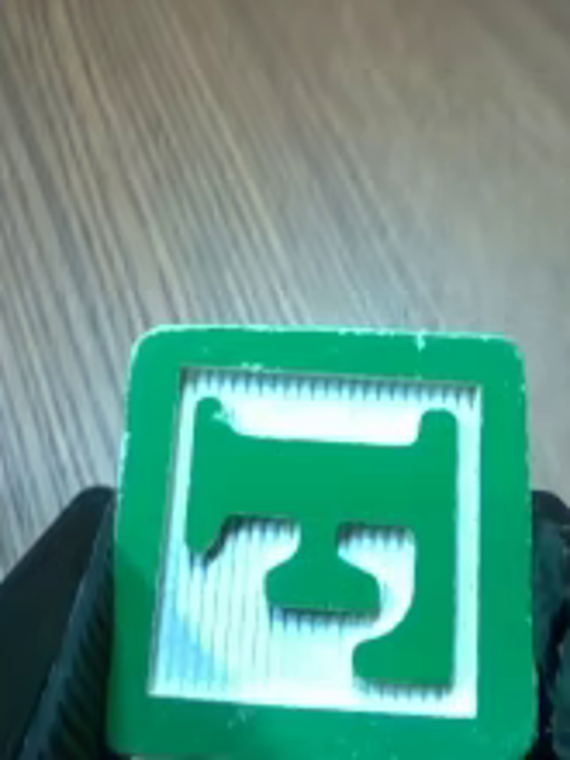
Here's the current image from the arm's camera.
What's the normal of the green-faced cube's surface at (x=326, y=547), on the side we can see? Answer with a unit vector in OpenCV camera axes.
(-0.09, -0.19, -0.98)
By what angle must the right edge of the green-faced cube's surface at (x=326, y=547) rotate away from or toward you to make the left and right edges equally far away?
Turn it away from me by 3°
